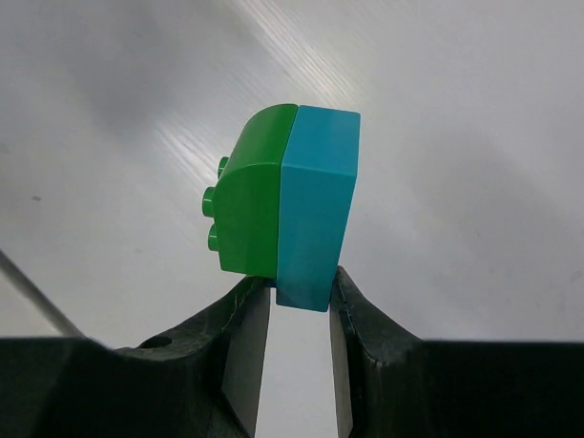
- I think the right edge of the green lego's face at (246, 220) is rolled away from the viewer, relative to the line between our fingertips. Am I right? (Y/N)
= N
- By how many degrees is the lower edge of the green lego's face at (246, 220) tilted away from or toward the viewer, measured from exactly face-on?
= 45 degrees away from the viewer.
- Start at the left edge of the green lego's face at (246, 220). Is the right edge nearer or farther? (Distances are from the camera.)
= Nearer.
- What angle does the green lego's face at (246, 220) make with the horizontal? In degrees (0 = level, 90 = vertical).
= 36 degrees.
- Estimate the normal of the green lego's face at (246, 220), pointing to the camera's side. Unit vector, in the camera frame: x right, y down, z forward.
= (-0.19, 0.68, -0.71)
